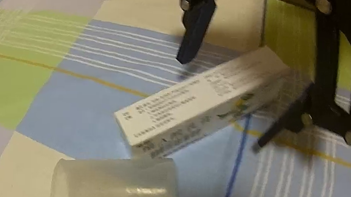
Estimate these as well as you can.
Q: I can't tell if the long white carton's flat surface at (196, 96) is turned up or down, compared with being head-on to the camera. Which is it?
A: Up
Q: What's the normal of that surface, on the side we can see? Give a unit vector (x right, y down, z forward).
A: [0.00, -0.57, -0.82]
